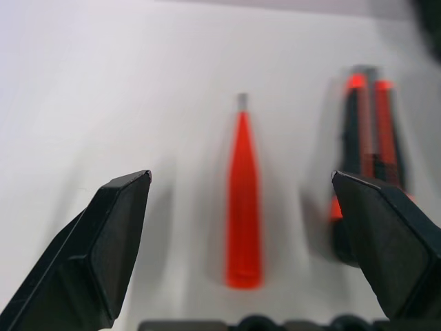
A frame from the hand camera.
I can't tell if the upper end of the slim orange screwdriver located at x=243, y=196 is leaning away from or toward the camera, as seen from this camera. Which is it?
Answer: Away from the camera.
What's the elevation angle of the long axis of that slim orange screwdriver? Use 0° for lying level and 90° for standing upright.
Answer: 1°.
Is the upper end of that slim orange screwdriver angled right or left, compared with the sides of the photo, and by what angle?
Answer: 1° left.
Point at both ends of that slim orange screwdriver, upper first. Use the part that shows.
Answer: x=242, y=109 and x=243, y=288
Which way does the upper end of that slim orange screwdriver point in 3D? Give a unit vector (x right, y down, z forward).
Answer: x=0.03, y=-0.87, z=0.50
